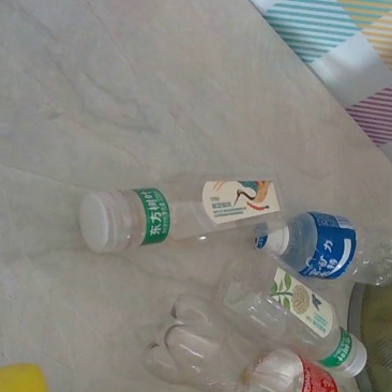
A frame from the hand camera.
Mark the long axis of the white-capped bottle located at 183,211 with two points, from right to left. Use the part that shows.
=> 279,196 and 80,227
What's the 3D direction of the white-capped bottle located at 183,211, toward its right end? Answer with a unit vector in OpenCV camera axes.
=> x=0.87, y=-0.12, z=0.48
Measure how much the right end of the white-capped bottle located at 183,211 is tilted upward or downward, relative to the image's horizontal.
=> 9 degrees up
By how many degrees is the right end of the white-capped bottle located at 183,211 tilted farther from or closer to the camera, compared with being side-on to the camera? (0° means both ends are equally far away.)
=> 28 degrees farther
